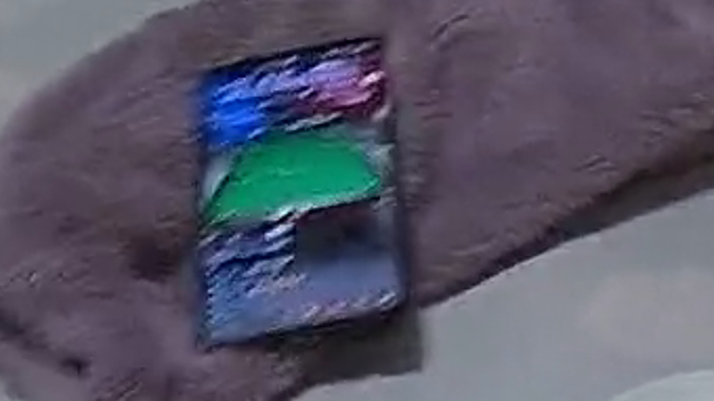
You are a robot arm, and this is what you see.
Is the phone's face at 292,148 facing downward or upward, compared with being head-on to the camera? up
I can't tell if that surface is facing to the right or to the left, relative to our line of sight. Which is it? left
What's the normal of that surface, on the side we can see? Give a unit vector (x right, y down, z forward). x=-0.15, y=-0.69, z=-0.71
